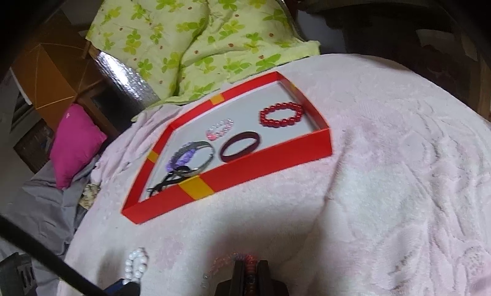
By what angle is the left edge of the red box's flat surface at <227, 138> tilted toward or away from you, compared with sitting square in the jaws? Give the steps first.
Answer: Normal (right, down, forward): [-0.41, -0.76, -0.50]
Line between the fingertips: [1.00, 0.00, -0.02]
Result: away from me by 24 deg
